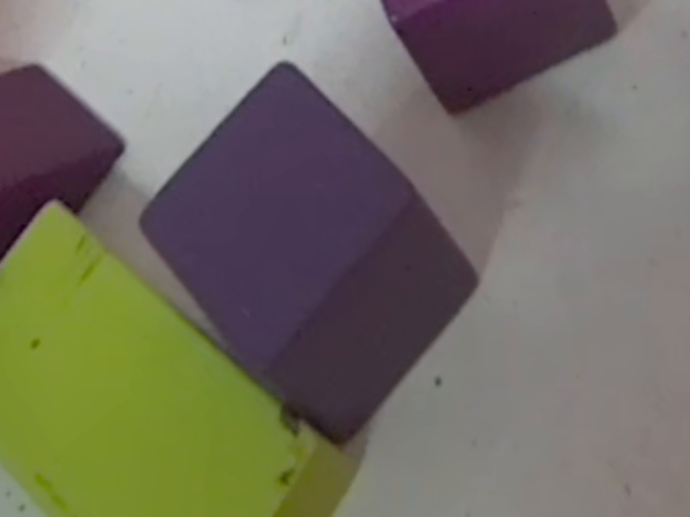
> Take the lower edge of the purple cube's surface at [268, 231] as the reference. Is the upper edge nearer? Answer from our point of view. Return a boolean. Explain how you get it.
Normal (right, down, forward): x=-0.36, y=-0.30, z=-0.88
Result: False
